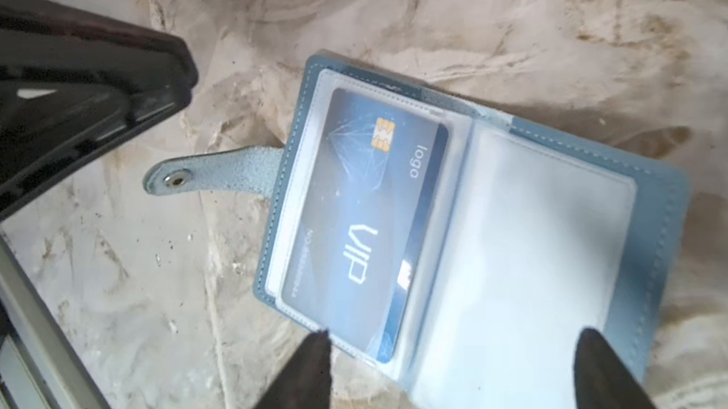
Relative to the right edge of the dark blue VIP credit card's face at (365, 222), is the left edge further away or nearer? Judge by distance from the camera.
Further away.

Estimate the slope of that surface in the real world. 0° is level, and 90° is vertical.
0°.

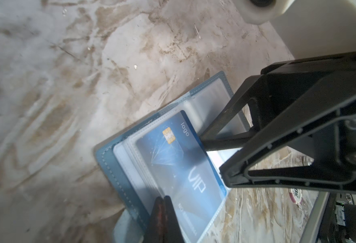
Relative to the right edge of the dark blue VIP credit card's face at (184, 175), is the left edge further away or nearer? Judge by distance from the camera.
Nearer.

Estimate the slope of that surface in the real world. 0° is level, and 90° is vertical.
2°.

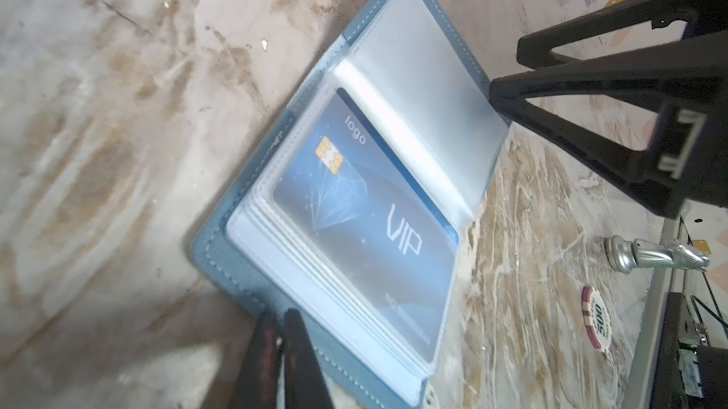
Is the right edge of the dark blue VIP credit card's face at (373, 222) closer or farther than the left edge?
Farther.

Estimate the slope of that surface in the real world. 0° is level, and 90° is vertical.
0°.

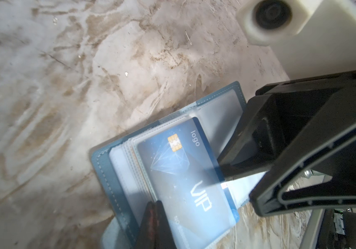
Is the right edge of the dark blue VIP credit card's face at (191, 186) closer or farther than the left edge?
Farther.

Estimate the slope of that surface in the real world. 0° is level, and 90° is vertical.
16°.

